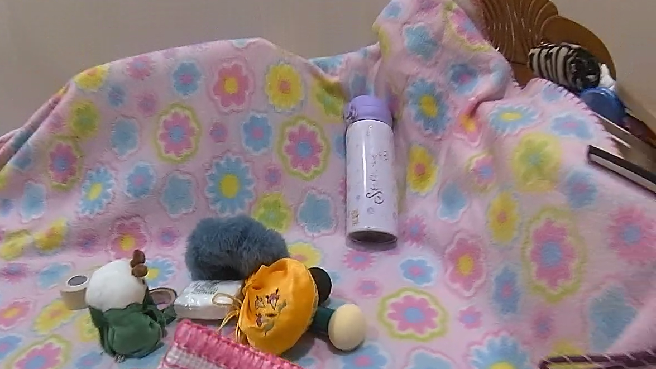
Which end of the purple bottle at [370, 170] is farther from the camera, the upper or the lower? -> Upper
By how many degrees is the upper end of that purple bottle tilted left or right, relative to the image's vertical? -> Left by 1°
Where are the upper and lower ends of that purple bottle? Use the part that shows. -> [367, 95] and [370, 246]
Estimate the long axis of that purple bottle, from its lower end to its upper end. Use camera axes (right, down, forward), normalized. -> (0.04, -0.91, 0.40)
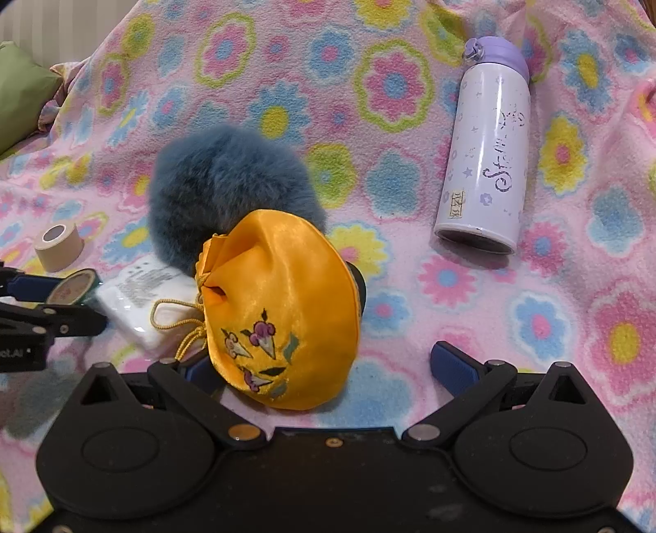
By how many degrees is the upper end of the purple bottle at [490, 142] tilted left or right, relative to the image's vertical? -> Right by 6°
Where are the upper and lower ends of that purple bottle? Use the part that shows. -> [496, 36] and [472, 248]
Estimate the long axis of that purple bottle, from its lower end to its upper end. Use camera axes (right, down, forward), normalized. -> (0.28, -0.96, 0.02)
